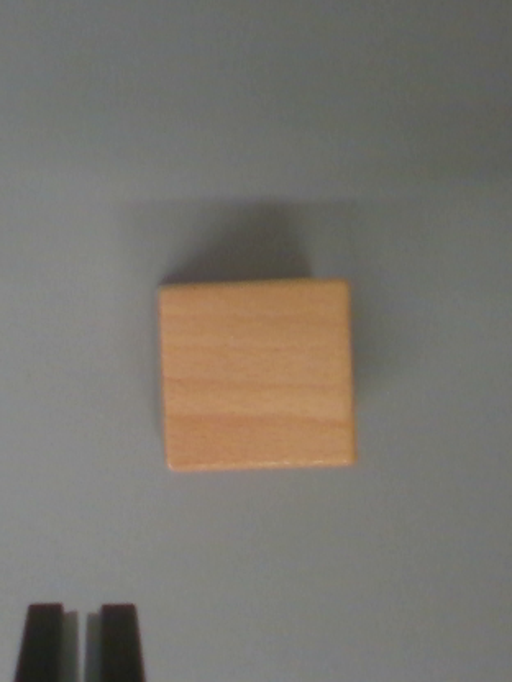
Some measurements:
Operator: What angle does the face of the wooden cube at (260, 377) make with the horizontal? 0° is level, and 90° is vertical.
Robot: 1 deg
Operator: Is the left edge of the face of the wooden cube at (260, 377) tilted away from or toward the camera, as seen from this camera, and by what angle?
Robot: 7 deg toward
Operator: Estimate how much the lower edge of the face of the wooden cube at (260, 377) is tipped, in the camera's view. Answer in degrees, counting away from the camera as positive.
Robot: 7
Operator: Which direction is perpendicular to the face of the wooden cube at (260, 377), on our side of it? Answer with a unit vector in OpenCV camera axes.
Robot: [0.13, 0.08, -0.99]
